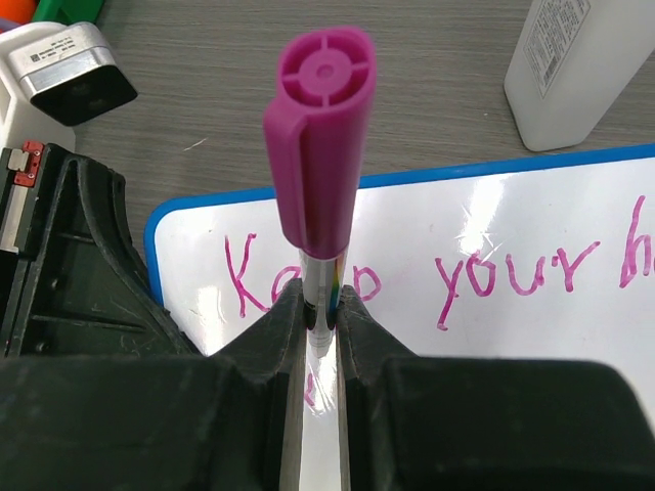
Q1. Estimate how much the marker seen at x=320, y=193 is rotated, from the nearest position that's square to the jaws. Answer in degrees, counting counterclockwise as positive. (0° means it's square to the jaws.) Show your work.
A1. Ends: lower x=320, y=347; upper x=321, y=25
Axis, upper to lower (right, down, forward): x=-0.02, y=0.49, z=0.87
Fingers: x=0.01, y=-0.77, z=0.64
Result: -1

